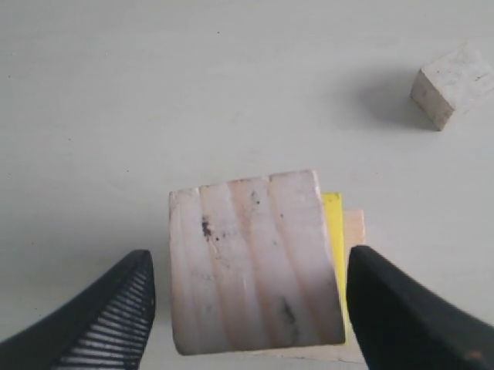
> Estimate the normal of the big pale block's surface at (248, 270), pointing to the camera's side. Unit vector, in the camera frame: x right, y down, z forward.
[-0.20, -0.24, -0.95]
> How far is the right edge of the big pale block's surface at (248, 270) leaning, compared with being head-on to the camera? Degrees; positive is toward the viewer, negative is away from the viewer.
12
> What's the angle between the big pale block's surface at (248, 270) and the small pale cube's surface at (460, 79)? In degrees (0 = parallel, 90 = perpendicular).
2°
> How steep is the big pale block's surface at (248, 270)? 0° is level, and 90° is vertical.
2°
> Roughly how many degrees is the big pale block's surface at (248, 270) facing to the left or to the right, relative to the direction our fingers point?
16° to the left
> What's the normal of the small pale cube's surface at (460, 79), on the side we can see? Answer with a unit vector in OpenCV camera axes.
[-0.23, -0.24, -0.94]
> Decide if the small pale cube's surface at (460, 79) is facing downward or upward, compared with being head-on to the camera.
upward
